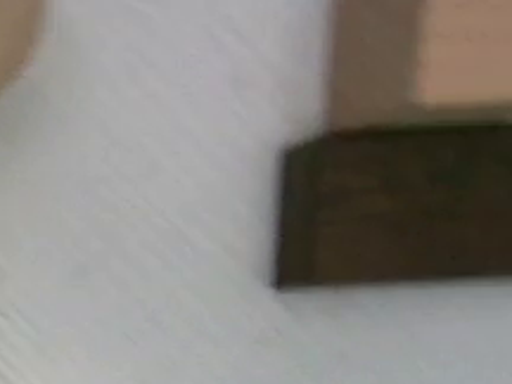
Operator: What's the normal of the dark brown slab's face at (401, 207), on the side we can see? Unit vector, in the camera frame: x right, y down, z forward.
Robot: x=0.43, y=-0.12, z=-0.89
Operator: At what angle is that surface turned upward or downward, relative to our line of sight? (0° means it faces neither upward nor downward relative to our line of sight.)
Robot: 6° up
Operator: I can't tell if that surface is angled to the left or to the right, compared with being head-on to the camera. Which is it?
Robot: Right
